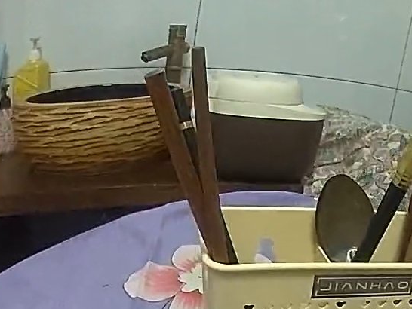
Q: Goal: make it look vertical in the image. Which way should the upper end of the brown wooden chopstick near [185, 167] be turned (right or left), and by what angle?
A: Turn it right by 19 degrees.
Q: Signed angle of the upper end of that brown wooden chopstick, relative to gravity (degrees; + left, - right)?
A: 20
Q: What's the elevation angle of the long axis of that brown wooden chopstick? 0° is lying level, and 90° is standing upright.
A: 69 degrees.
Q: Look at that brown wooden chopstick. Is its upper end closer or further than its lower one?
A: Closer.
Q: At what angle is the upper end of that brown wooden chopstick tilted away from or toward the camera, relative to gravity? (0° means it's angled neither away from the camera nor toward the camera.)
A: Toward by 6 degrees.
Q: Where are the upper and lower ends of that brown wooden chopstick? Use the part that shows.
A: [154, 72] and [219, 262]
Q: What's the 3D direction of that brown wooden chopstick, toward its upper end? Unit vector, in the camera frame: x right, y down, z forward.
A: [-0.29, -0.89, -0.35]
